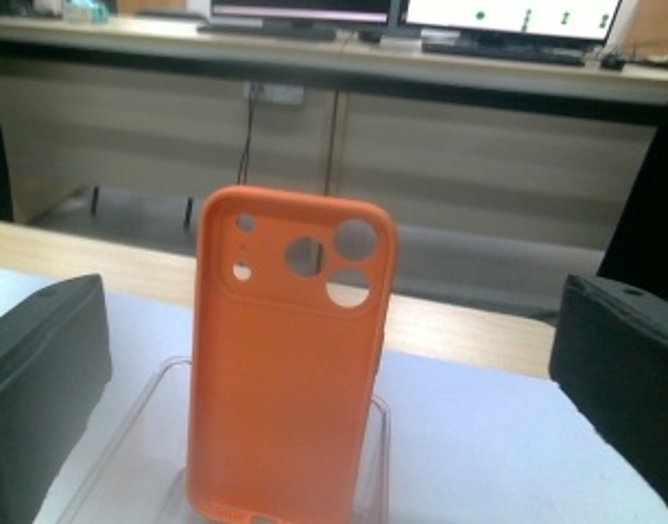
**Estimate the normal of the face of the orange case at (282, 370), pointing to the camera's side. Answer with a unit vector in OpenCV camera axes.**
[-0.08, 0.23, -0.97]

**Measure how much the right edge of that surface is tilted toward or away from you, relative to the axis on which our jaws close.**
10° toward

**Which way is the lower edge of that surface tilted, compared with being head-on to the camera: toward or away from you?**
away

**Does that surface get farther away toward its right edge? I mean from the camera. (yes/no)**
no

